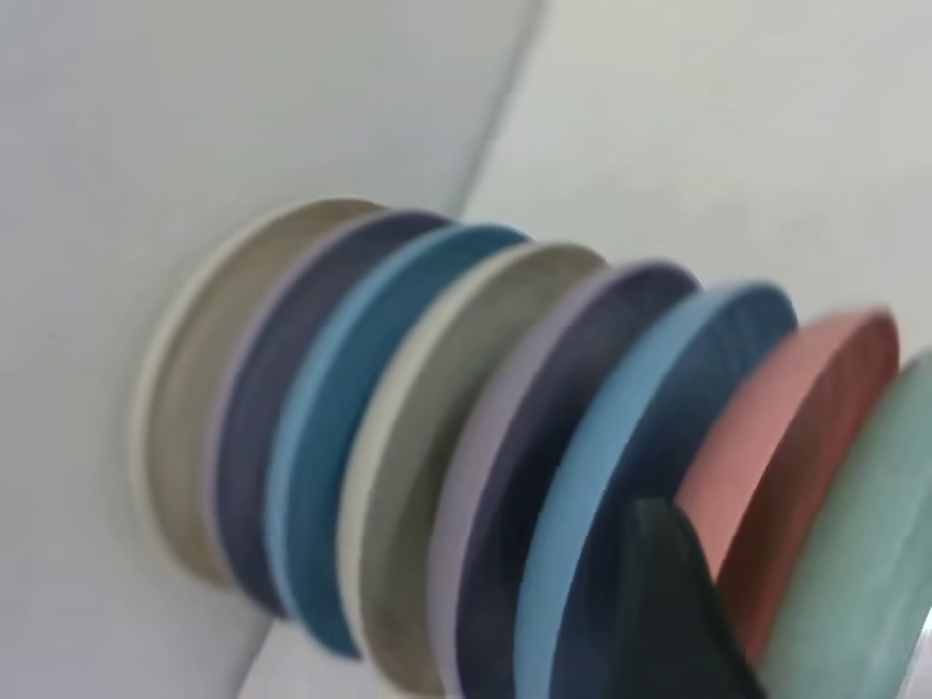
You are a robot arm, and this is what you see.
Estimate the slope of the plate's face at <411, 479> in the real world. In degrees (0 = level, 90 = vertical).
83 degrees

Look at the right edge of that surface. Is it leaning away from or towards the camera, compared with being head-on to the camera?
away

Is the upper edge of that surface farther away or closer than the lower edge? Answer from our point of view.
closer

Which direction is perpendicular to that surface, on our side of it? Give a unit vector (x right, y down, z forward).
x=0.79, y=0.17, z=-0.58

